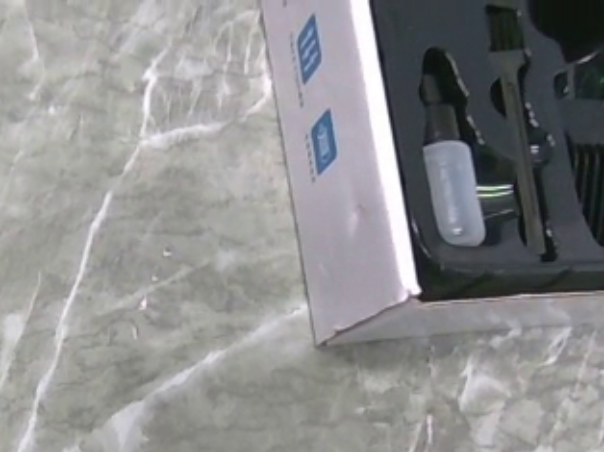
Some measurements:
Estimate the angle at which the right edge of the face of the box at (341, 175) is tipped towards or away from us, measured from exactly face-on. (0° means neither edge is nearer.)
62 degrees towards
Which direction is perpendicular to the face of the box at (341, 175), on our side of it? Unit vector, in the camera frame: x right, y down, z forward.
x=-0.90, y=-0.01, z=-0.43
